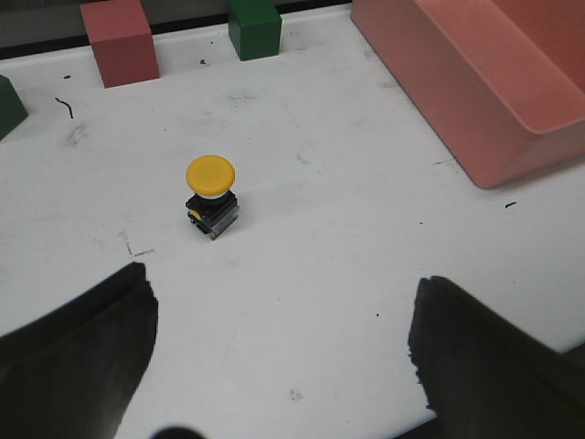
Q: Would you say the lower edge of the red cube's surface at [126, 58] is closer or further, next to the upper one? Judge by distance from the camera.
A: further
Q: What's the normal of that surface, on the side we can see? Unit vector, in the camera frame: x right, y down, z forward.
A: (0.37, 0.83, -0.41)
